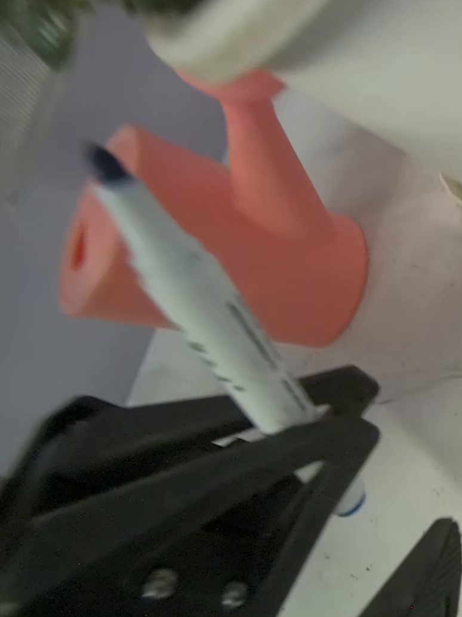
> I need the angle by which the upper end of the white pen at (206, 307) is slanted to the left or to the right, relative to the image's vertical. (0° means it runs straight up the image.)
left by 36°
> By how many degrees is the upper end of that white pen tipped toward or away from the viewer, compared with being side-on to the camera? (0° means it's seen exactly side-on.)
toward by 27°
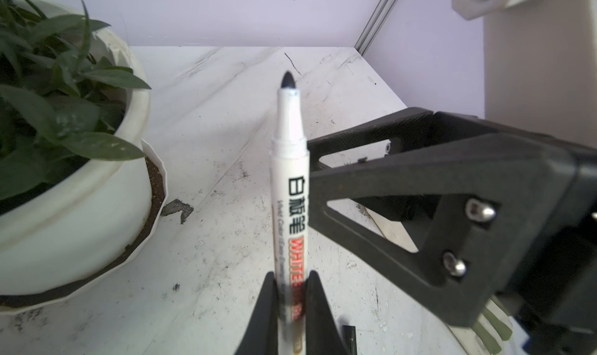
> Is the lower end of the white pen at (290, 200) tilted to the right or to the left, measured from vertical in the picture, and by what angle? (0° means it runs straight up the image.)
right by 1°
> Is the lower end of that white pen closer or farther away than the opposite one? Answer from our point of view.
farther away
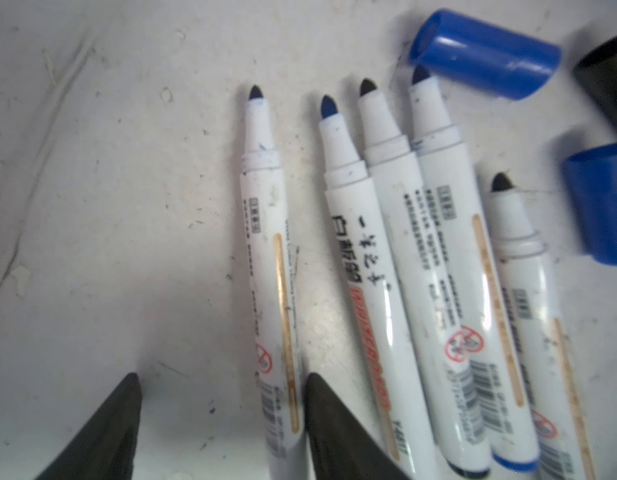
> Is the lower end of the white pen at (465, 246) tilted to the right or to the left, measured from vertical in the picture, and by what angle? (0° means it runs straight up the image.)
right by 14°
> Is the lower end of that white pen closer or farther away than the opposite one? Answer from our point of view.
farther away
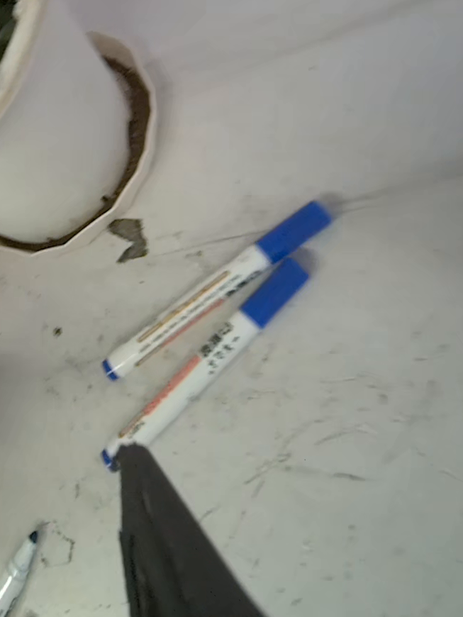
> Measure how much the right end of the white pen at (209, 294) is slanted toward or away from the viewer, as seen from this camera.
toward by 5°
